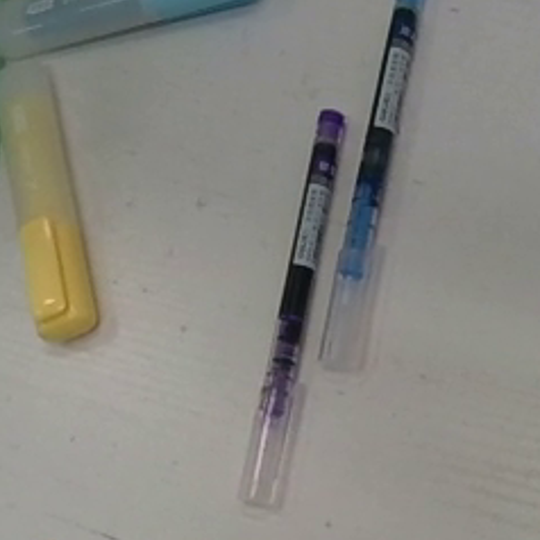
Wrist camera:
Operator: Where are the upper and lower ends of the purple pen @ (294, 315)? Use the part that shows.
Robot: (333, 111) and (258, 508)
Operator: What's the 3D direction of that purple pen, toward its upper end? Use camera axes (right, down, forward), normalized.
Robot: (0.19, -0.95, 0.24)
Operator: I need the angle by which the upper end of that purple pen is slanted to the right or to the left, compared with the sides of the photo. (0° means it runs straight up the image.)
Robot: 11° right
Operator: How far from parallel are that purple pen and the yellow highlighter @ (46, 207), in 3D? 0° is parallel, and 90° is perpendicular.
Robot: 29°
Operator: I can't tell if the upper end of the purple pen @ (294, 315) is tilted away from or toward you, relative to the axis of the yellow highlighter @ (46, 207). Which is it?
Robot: toward
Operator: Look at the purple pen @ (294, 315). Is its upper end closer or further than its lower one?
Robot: further
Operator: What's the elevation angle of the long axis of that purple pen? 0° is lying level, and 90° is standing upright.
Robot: 3°
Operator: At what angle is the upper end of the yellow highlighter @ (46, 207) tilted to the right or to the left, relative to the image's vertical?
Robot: 11° left
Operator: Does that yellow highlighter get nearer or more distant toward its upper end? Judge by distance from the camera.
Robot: more distant
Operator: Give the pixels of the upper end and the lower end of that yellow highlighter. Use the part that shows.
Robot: (19, 62) and (71, 340)
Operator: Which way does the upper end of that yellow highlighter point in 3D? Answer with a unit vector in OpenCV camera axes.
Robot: (-0.22, -0.85, 0.49)
